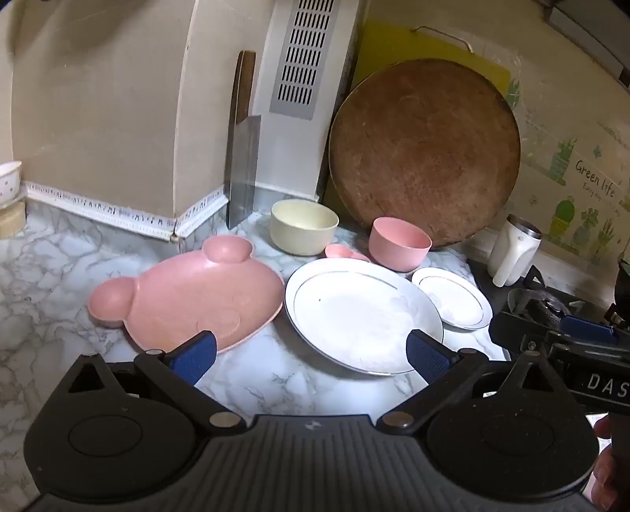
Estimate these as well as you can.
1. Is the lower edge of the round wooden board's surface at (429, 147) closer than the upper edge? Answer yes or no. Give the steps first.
Normal (right, down, forward): x=-0.07, y=0.55, z=-0.83
Result: no
